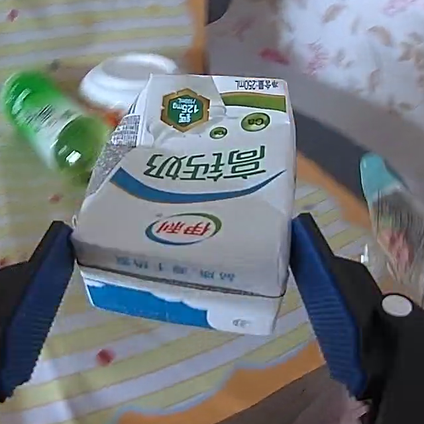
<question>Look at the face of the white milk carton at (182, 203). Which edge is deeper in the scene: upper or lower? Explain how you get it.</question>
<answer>Normal (right, down, forward): (-0.02, -0.78, -0.63)
Result: Upper</answer>
